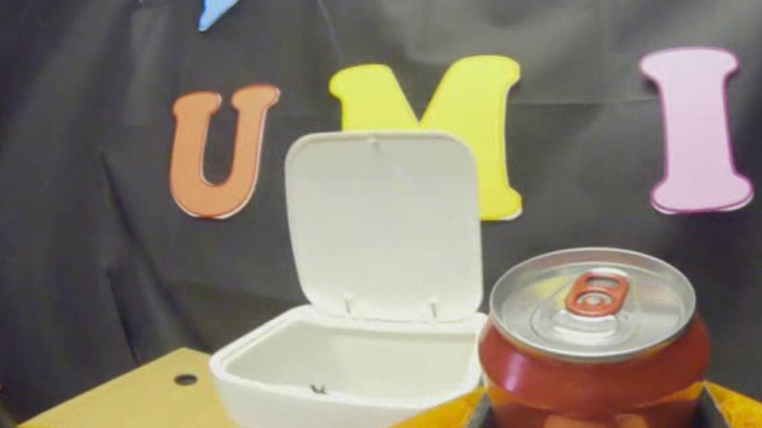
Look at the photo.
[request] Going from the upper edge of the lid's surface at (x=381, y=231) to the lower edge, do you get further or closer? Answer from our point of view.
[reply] Further.
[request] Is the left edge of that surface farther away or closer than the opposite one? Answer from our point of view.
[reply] Farther away.
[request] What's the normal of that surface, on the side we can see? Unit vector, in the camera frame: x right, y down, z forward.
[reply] (-0.33, 0.17, -0.93)
